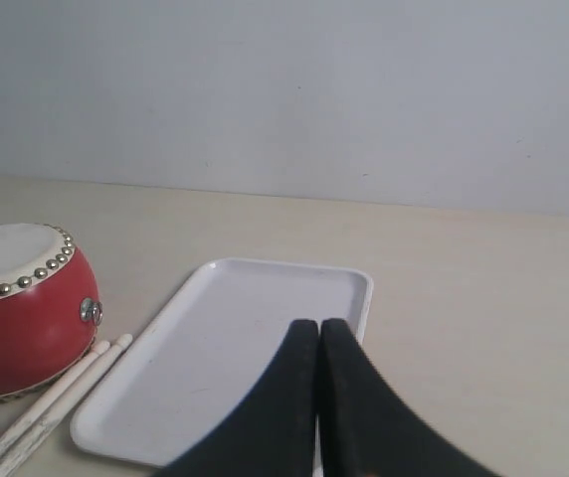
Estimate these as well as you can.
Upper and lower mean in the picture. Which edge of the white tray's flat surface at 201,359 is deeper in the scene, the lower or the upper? The upper edge.
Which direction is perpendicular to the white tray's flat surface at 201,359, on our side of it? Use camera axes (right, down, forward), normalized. (-0.06, -0.88, -0.47)
